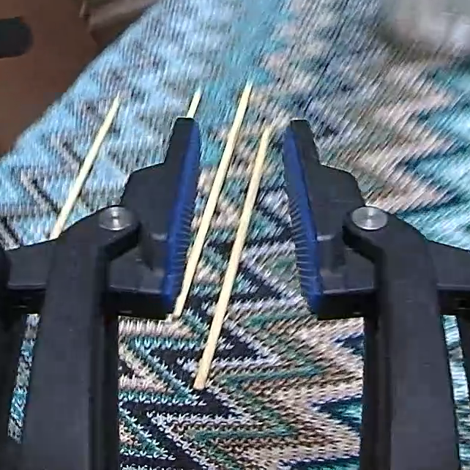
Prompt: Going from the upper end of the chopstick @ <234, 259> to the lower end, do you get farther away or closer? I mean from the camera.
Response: closer

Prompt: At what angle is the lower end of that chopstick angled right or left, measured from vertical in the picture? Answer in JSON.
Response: {"direction": "left", "degrees": 15}

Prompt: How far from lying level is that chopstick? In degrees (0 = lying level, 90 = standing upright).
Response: 0 degrees

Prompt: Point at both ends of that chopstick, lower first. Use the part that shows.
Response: <197, 390> and <268, 124>

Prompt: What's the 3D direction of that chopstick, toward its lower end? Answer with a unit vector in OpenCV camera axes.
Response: [-0.23, 0.90, -0.36]

